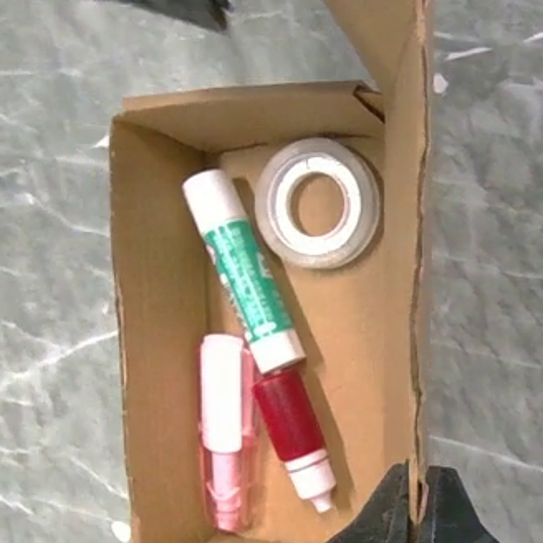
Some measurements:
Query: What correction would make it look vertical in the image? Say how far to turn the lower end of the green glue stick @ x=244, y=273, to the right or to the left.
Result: turn it 23 deg to the left
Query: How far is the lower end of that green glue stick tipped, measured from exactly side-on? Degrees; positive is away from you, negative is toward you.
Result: -8
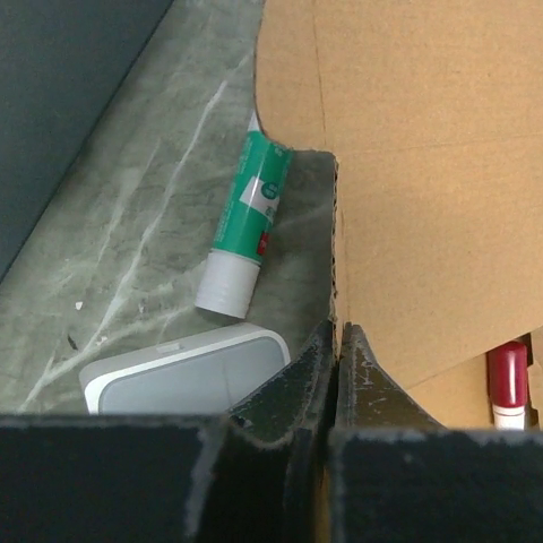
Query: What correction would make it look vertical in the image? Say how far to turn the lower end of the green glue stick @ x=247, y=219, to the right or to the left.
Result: turn it 17 deg to the right
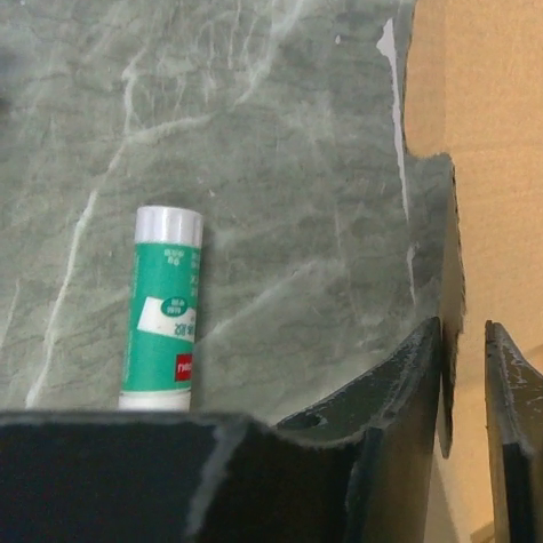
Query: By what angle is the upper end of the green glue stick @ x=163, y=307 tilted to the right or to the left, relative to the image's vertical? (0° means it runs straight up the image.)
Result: 5 deg to the right
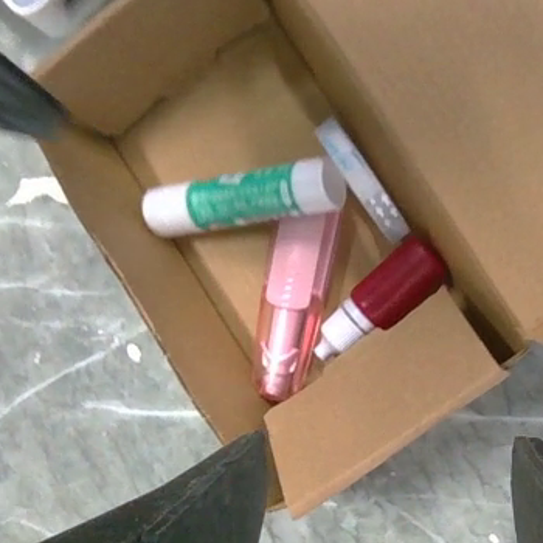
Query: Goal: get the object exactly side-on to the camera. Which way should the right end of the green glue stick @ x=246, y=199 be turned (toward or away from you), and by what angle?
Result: turn it 33 deg away from me
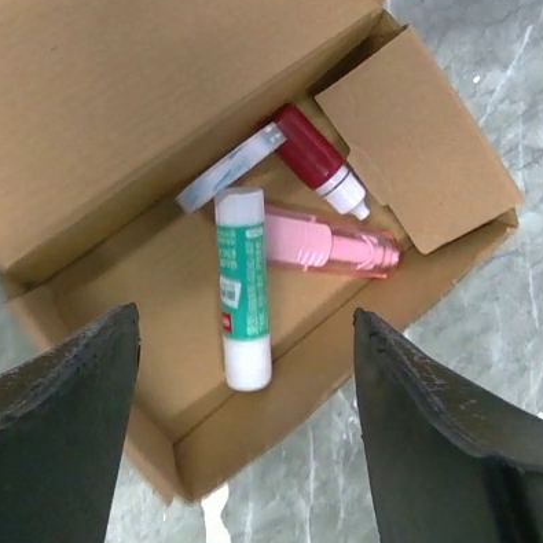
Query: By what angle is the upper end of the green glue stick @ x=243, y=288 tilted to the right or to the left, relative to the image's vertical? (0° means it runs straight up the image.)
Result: 3 deg to the left
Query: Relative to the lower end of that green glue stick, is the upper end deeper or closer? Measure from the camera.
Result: closer
